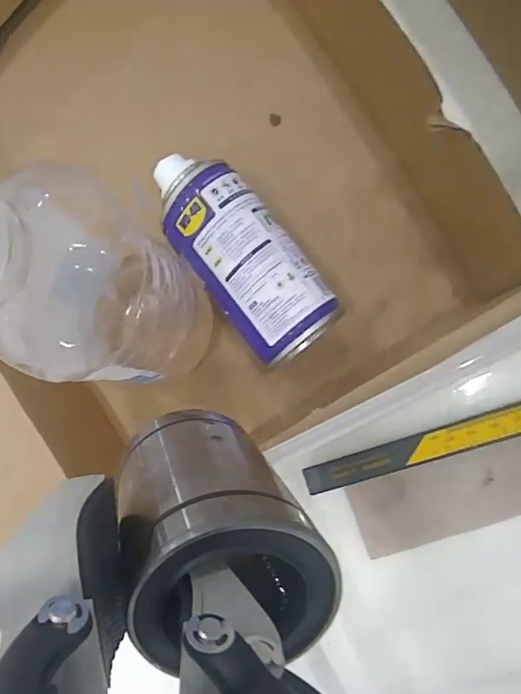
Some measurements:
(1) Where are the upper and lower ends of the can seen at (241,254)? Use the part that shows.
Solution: (161,158) and (312,342)
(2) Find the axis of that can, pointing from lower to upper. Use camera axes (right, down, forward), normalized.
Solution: x=-0.63, y=-0.77, z=0.13
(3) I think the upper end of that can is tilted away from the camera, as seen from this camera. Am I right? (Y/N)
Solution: Y
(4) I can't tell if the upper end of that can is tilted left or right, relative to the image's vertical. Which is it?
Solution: Left
